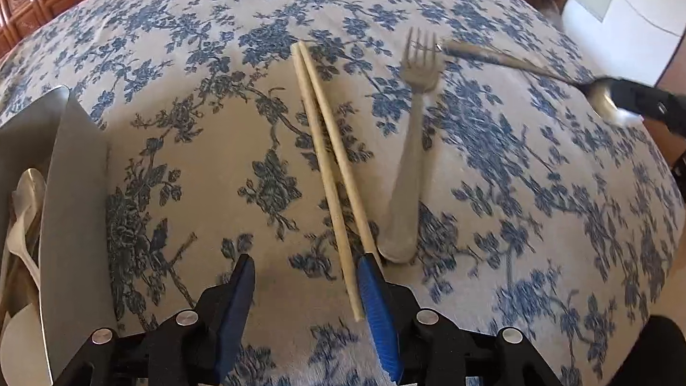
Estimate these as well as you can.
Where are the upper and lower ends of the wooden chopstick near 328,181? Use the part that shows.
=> 294,43 and 359,321
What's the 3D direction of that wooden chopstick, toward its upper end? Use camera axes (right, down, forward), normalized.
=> [-0.22, -0.87, 0.44]
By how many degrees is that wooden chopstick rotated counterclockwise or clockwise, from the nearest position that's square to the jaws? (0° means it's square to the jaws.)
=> 13° CCW
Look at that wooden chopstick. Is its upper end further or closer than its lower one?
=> Further
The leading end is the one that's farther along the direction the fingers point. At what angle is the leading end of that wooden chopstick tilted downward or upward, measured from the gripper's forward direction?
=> 46° up
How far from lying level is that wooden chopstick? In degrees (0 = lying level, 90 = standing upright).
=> 1°
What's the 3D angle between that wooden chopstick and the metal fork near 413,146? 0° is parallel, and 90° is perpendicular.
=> 28°
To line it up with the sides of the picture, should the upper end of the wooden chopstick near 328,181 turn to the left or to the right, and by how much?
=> Turn it 13° right
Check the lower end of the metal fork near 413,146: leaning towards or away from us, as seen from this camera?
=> Towards
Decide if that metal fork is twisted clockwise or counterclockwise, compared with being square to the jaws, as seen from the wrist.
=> CW
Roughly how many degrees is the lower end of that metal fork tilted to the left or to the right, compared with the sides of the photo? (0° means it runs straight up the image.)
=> 8° left
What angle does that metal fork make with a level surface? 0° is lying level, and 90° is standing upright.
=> 0°
